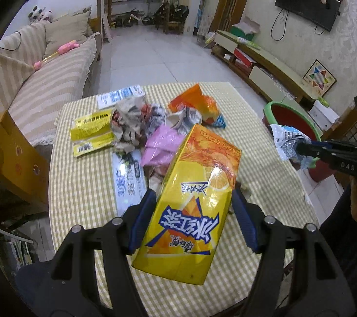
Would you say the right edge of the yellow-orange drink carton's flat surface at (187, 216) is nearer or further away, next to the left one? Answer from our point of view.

Further away.

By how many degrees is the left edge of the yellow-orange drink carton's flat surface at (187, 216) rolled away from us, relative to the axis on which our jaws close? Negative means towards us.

-15

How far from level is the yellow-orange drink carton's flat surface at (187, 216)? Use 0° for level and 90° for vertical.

6°.

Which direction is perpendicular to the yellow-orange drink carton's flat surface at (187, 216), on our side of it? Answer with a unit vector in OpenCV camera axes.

(0.18, -0.44, -0.88)

